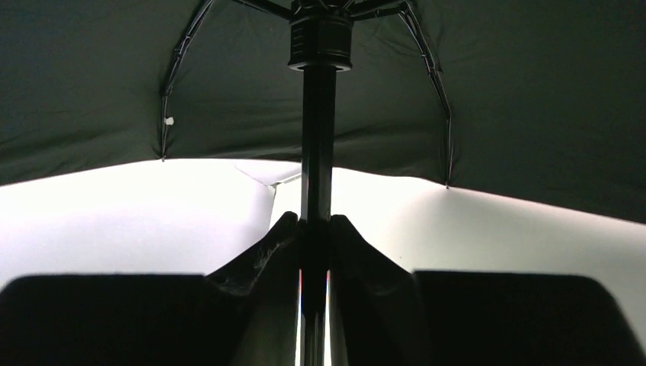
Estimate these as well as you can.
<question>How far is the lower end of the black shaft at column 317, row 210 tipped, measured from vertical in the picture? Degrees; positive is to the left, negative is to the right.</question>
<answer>2</answer>
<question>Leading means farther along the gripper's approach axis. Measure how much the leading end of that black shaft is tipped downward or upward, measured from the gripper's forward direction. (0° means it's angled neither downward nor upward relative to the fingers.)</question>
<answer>Upward by 37°.</answer>
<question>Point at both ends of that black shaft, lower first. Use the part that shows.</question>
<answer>column 311, row 365 and column 321, row 65</answer>
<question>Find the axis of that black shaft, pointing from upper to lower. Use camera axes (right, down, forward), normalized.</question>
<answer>[-0.03, 1.00, -0.04]</answer>
